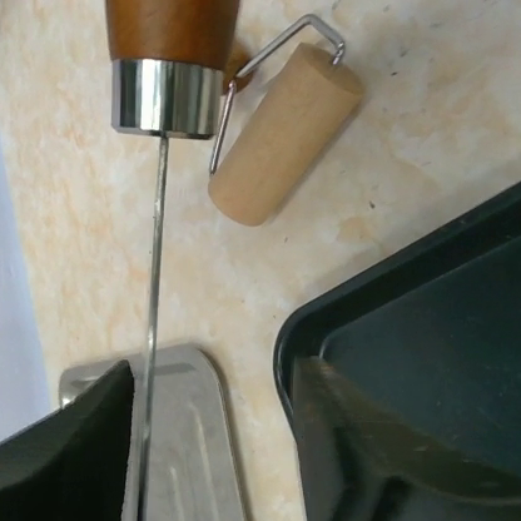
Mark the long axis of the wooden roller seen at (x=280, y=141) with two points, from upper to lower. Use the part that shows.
(x=337, y=60) and (x=227, y=216)
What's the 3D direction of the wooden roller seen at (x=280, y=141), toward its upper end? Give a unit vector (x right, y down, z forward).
[0.54, -0.67, -0.51]
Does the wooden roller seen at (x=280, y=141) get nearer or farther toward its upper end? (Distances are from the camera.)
Nearer.
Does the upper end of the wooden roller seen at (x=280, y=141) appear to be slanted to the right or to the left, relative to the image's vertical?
Right.
